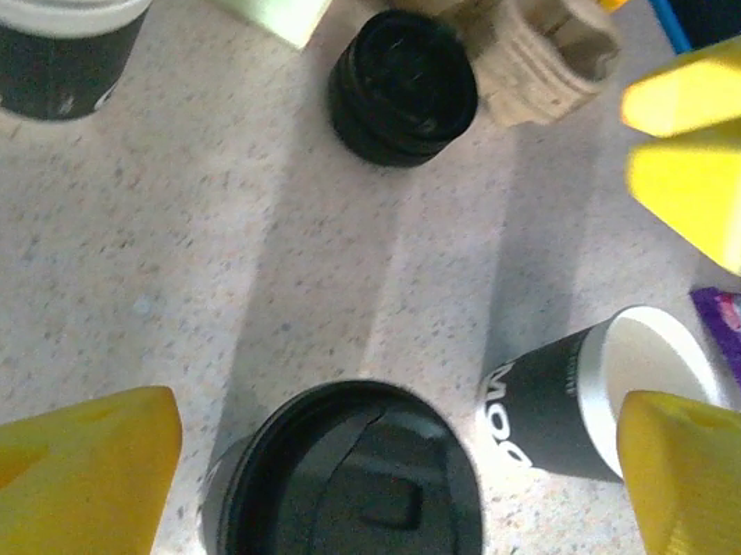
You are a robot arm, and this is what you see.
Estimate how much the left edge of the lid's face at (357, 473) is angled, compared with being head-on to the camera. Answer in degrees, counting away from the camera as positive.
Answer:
-28
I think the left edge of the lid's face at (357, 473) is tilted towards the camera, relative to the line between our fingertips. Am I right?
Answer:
Yep
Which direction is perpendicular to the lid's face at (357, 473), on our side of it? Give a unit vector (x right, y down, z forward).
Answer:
(0.48, -0.17, -0.86)
